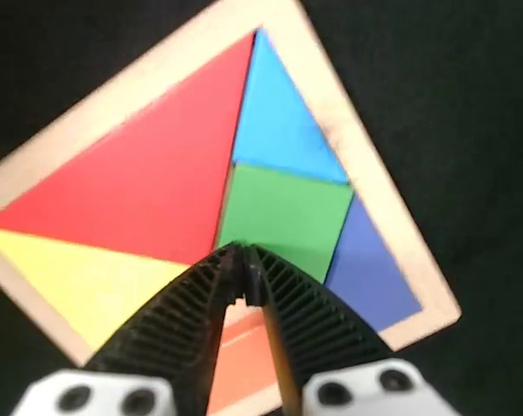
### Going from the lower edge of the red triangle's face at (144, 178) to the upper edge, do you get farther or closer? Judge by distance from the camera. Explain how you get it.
Normal (right, down, forward): [0.01, 0.39, -0.92]
Result: Closer

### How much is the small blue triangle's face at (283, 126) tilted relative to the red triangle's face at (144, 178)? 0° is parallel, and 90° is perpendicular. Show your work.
Normal (right, down, forward): [-0.02, 0.42, -0.91]
Other normal: [0.01, 0.39, -0.92]
Result: 2°

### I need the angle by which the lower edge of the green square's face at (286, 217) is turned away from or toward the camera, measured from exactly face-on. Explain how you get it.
Normal (right, down, forward): [-0.04, 0.41, -0.91]
Result: 25° away

